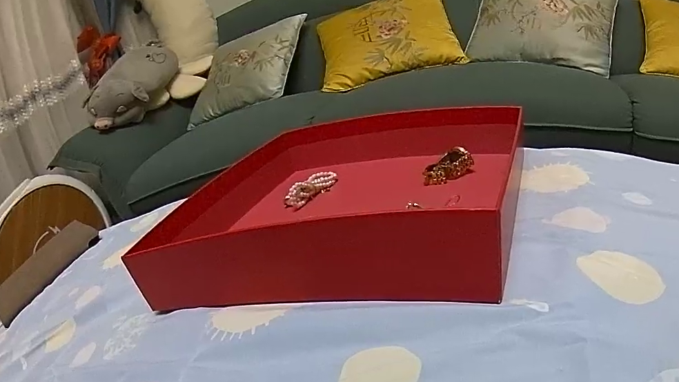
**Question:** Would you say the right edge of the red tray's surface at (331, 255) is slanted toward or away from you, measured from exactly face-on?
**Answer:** Toward

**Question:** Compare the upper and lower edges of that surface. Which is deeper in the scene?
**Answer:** Lower

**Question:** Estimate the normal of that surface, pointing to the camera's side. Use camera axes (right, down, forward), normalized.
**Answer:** x=-0.37, y=0.39, z=-0.84

